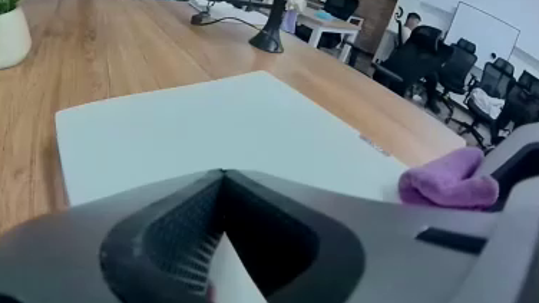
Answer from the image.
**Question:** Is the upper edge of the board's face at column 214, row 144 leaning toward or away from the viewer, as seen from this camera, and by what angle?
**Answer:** 43 degrees away.

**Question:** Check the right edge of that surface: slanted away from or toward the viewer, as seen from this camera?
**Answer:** Away.

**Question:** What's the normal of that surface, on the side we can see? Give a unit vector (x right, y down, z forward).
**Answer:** [0.33, -0.66, -0.67]

